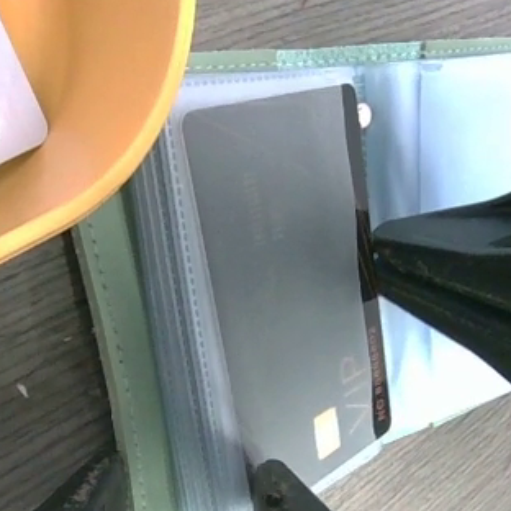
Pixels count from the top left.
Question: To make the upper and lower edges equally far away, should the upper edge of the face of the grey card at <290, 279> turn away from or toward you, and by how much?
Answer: Turn it 3 deg away from me

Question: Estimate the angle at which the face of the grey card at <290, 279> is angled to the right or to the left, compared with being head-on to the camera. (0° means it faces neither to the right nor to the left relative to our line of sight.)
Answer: 47 deg right

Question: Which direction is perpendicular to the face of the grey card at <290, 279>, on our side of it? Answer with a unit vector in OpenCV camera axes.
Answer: [0.70, 0.01, -0.72]

